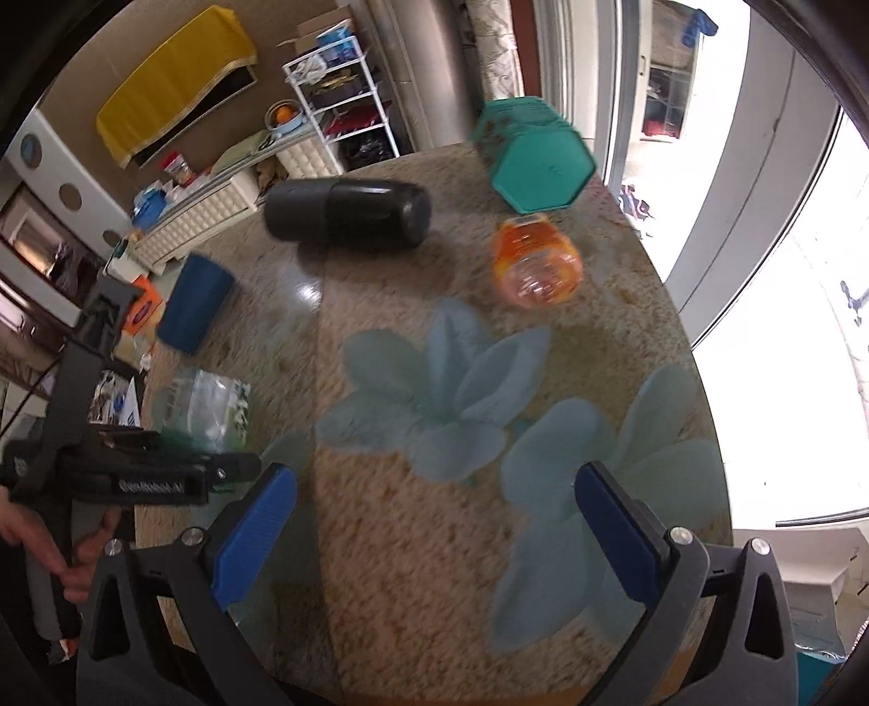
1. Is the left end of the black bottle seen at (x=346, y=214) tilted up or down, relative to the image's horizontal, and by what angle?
5° up
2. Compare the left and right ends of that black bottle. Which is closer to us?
The right end
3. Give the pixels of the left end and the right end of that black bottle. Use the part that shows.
(x=262, y=210) and (x=430, y=224)
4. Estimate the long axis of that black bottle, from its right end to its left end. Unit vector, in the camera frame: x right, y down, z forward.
(-0.95, -0.25, 0.19)
